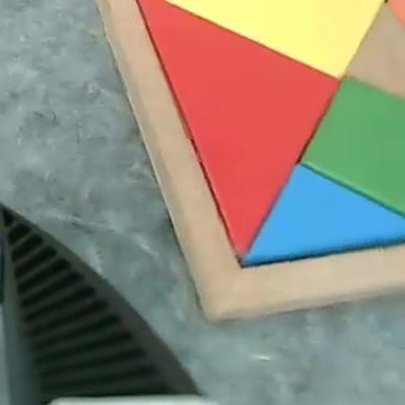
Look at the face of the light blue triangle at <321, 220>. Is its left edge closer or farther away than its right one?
Closer
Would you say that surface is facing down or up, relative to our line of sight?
Up
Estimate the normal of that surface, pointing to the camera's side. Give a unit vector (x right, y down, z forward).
x=0.29, y=-0.39, z=-0.88
